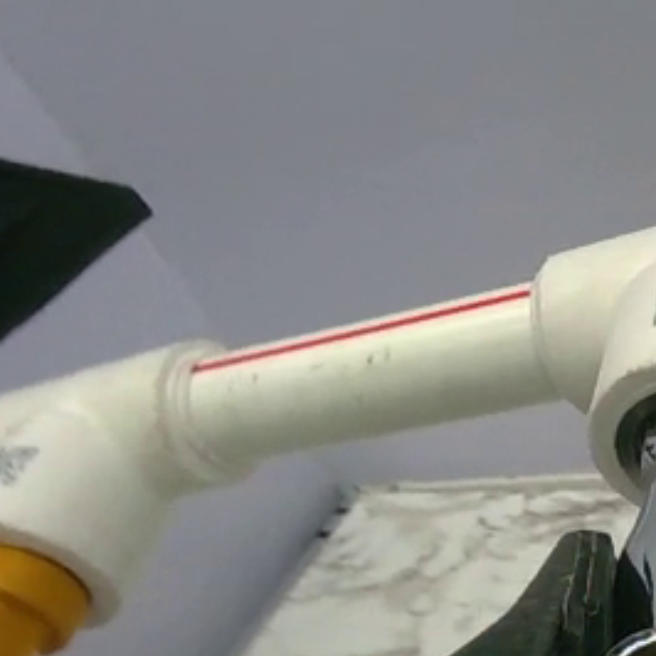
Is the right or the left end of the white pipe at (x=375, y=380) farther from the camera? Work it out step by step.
Ends: right (x=542, y=342); left (x=191, y=421)
Axis, left to right (right, down, forward): x=0.82, y=-0.22, z=-0.52
Result: The left end
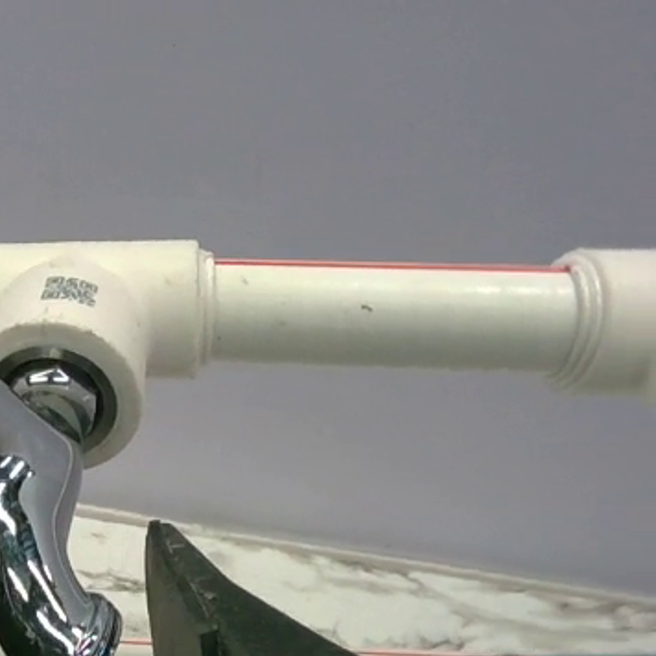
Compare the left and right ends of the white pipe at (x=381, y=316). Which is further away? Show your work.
Ends: left (x=214, y=314); right (x=579, y=319)
Axis, right to left (right, down, forward): x=-0.97, y=-0.04, z=-0.22
Result: The right end
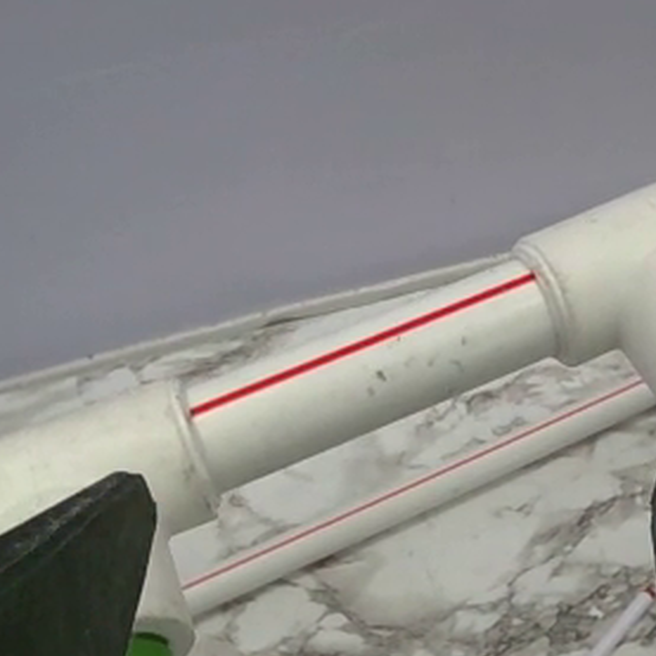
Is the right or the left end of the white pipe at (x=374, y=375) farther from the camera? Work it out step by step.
Ends: right (x=547, y=307); left (x=197, y=444)
Axis, left to right (right, down, forward): x=0.93, y=-0.35, z=0.13
Result: The right end
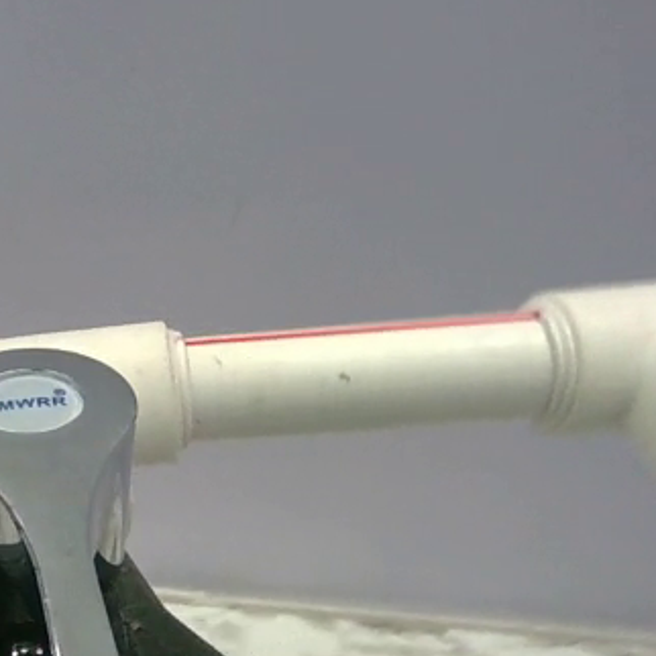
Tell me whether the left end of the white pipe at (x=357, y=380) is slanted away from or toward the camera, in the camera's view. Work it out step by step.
Ends: left (x=189, y=391); right (x=550, y=366)
Axis, right to left (right, down, forward): x=-0.96, y=0.05, z=-0.29
Result: Toward the camera
